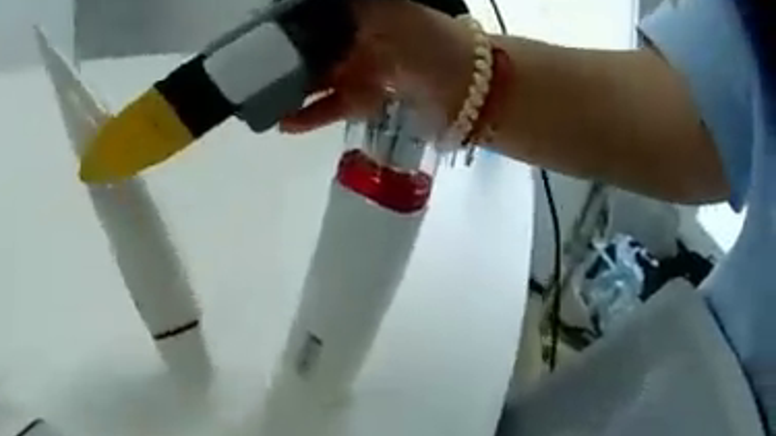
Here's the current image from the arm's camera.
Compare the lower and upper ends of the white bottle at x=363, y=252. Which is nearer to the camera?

upper

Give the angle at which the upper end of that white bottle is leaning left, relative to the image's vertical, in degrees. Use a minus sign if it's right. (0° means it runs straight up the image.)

-19

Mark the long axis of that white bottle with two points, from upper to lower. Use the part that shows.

x=404, y=106 and x=305, y=393

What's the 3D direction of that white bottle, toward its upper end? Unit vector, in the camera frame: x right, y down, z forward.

x=0.33, y=-0.90, z=-0.28

